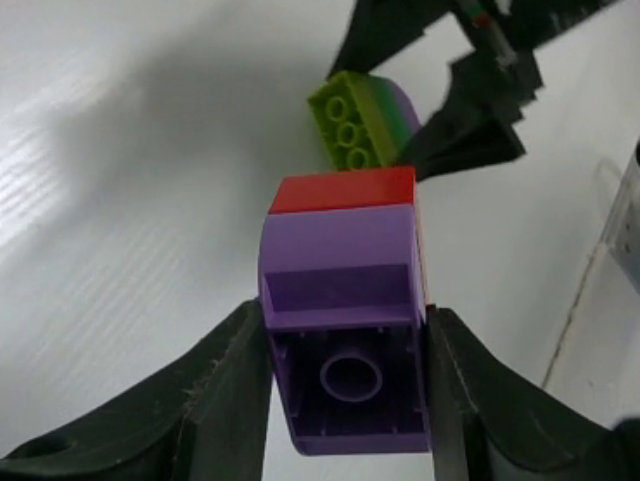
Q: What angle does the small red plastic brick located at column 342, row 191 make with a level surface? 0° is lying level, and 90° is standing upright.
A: 43 degrees
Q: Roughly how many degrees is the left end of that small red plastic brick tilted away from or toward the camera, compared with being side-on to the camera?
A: away from the camera by 3 degrees
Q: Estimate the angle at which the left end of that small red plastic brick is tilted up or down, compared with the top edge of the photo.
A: down by 5 degrees
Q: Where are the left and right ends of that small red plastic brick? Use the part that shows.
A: column 268, row 198 and column 415, row 184
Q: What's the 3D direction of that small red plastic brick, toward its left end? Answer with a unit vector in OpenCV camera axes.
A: x=-0.99, y=0.09, z=0.09
